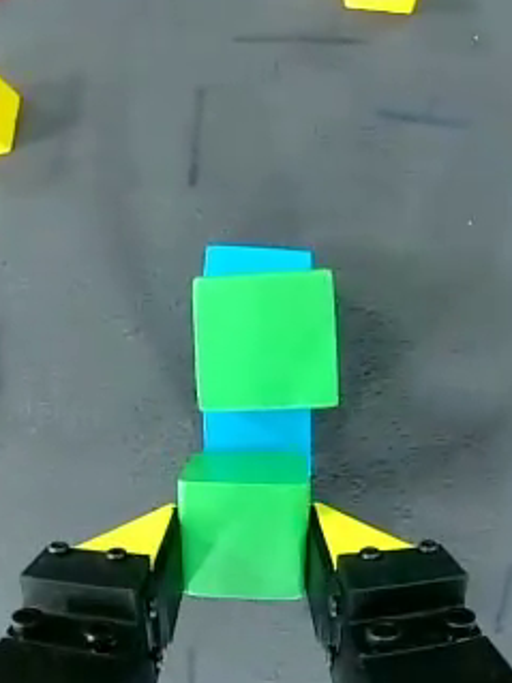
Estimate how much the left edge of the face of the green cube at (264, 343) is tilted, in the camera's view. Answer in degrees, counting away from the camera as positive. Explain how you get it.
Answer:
Normal (right, down, forward): [-0.07, 0.00, -1.00]
Result: 3
